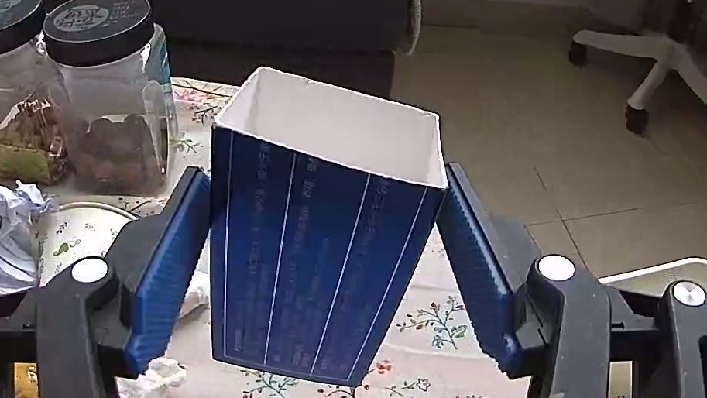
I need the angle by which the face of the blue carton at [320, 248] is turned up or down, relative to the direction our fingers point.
down by 10°

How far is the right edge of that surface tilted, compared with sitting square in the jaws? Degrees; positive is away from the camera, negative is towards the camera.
-5

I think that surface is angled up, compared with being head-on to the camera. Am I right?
no

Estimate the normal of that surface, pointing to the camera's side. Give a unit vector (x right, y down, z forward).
[-0.02, 0.66, -0.75]

